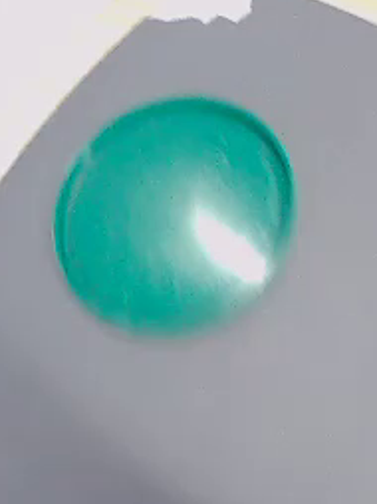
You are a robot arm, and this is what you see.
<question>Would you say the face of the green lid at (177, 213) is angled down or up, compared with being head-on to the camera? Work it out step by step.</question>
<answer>Normal (right, down, forward): [-0.18, -0.30, -0.94]
Result: Up</answer>
